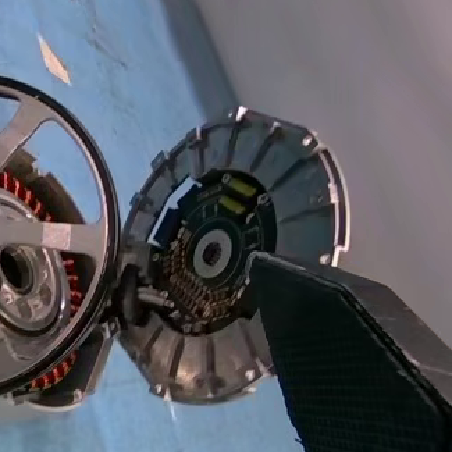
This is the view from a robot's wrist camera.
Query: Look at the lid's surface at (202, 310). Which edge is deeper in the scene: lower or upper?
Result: the upper edge
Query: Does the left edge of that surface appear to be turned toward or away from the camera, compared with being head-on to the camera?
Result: away from the camera
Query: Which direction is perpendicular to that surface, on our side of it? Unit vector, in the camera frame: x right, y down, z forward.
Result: [-0.70, -0.19, -0.69]
